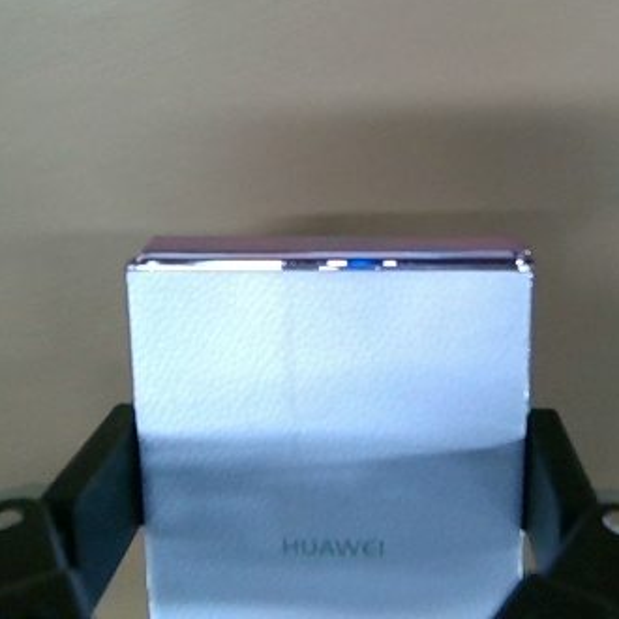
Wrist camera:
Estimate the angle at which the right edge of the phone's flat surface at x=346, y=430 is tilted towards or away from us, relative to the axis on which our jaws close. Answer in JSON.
{"direction": "none", "degrees": 0}

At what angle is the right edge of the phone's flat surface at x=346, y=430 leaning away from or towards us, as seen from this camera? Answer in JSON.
{"direction": "towards", "degrees": 4}

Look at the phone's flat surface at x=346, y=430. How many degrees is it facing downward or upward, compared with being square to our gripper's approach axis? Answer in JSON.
{"direction": "down", "degrees": 2}

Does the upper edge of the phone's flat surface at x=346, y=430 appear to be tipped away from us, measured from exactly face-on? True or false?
false

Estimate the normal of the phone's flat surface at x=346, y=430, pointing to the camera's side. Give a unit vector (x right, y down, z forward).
x=-0.11, y=0.33, z=-0.94

